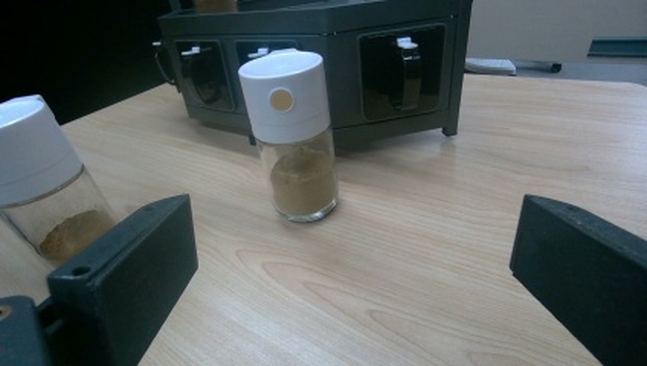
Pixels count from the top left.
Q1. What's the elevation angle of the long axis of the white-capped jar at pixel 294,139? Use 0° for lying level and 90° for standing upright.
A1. 86°

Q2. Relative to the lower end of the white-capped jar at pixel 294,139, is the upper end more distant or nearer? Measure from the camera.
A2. nearer

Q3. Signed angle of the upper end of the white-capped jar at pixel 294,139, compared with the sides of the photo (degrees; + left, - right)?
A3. 13

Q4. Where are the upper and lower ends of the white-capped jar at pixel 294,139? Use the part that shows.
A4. 274,52 and 312,220

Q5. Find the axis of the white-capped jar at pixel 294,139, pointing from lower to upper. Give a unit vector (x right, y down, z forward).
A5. (-0.14, -0.78, -0.61)

